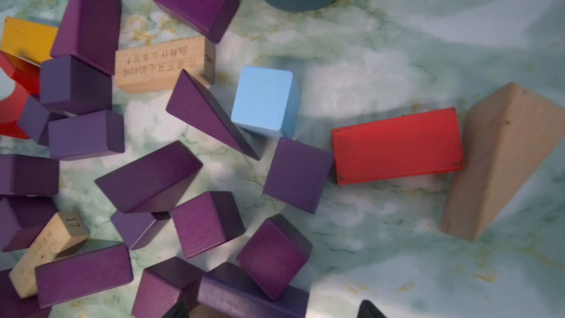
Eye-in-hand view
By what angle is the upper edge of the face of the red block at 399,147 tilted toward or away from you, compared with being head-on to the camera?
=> Away from me by 10 degrees
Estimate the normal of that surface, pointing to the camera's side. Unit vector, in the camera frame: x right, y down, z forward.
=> [-0.15, -0.14, -0.98]
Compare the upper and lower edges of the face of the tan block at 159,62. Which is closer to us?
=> The lower edge
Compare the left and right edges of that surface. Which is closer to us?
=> The right edge
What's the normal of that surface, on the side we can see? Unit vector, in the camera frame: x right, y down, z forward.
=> [-0.15, -0.11, -0.98]
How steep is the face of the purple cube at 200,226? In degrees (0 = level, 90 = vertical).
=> 1 degree
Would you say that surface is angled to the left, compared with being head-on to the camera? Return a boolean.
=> True
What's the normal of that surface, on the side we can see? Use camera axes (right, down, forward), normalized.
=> [-0.14, -0.16, -0.98]
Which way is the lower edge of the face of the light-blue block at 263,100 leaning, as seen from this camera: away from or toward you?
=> Toward me
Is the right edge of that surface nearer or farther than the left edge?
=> Nearer
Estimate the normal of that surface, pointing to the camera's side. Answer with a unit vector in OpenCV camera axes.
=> [-0.14, -0.11, -0.98]
